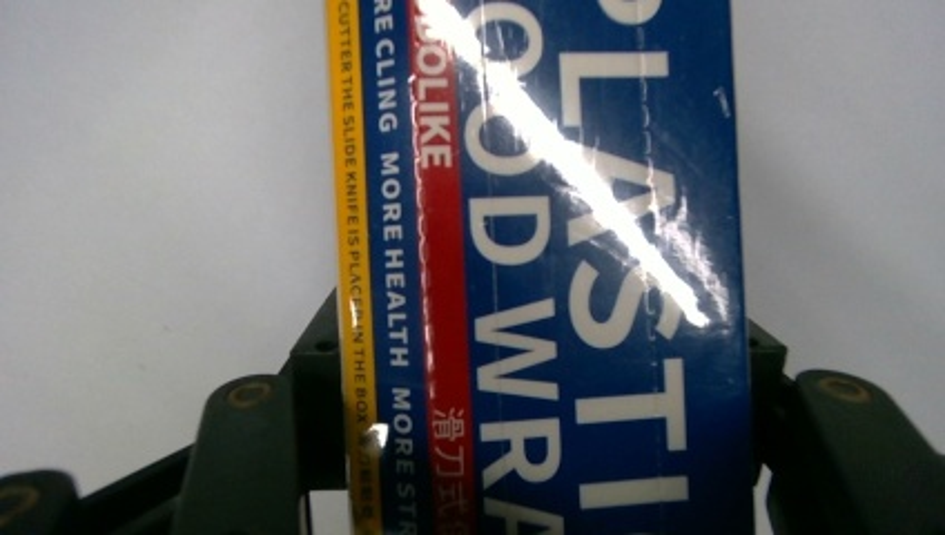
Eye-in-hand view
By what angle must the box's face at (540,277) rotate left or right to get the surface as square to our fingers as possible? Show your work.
Normal (right, down, forward): (0.00, 0.02, -1.00)
Fingers: (-0.01, -0.31, 0.95)
Result: 0°

